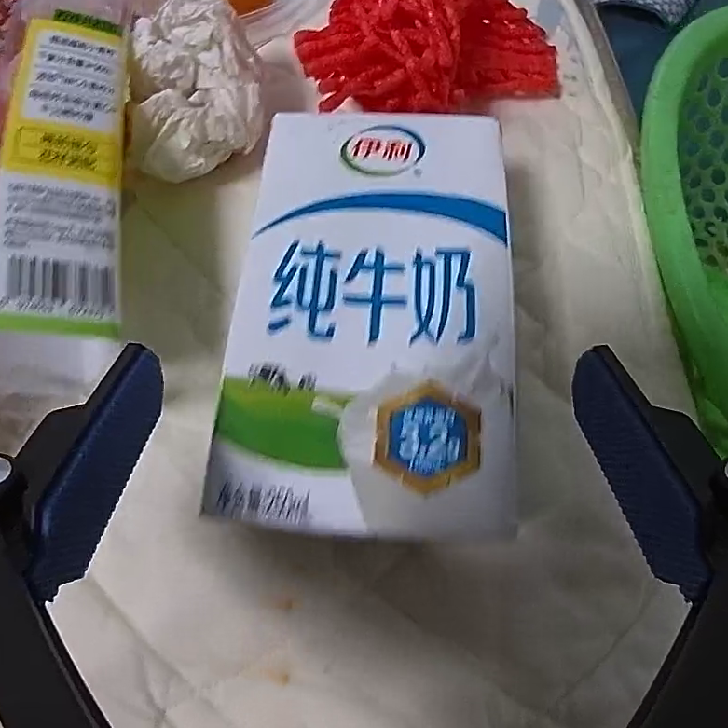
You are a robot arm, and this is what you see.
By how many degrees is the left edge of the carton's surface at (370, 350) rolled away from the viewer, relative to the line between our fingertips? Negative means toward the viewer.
3
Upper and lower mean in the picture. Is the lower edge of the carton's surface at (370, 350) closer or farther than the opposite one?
closer
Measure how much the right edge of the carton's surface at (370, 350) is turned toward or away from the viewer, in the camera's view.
2° toward the viewer
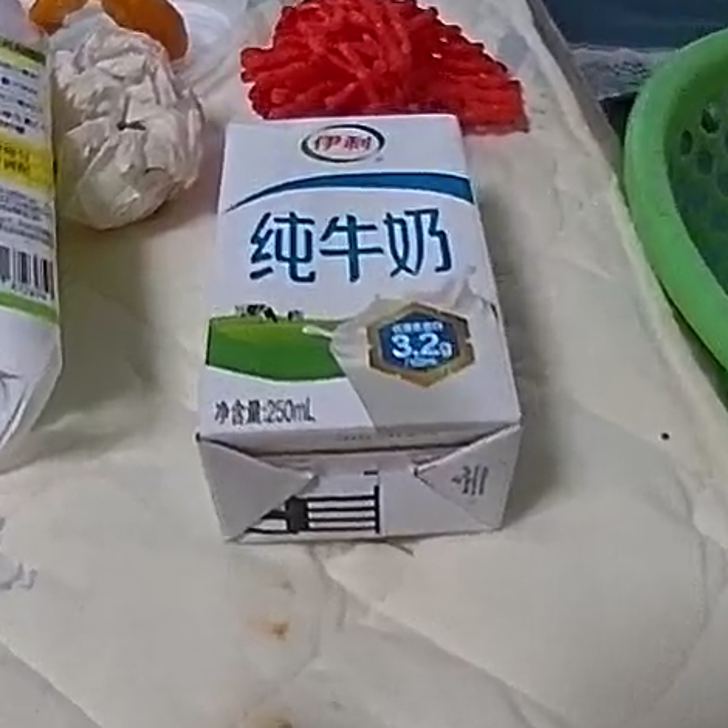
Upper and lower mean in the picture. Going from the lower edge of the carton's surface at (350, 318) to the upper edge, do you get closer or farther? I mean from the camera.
farther
